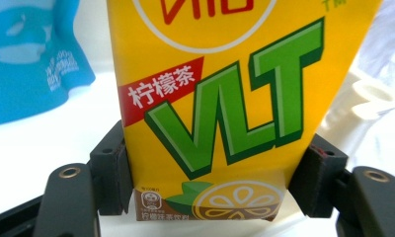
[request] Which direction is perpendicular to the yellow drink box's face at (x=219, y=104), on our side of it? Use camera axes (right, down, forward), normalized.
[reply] [0.02, 0.54, -0.84]
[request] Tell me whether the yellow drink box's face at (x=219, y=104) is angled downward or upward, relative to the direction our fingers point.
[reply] down
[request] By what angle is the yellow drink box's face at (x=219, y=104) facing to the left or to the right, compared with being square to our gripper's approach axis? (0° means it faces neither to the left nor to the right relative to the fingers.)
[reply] left by 2°
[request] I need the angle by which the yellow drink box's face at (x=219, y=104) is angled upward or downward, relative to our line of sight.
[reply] down by 29°
